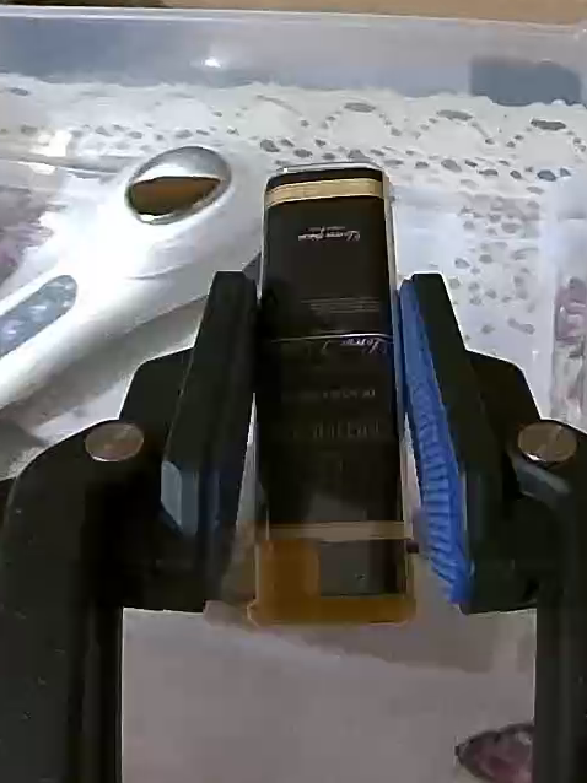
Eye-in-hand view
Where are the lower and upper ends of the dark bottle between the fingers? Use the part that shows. <330, 625> and <326, 165>
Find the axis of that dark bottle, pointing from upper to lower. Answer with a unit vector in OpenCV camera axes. x=-0.01, y=0.94, z=-0.34
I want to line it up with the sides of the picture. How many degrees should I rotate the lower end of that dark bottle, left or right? turn it left by 1 degree
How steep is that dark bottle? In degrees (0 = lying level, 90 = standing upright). 5 degrees
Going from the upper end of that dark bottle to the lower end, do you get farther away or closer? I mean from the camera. closer
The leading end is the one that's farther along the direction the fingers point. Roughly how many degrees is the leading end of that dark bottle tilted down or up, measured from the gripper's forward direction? up by 35 degrees
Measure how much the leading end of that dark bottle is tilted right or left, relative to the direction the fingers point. 0 degrees
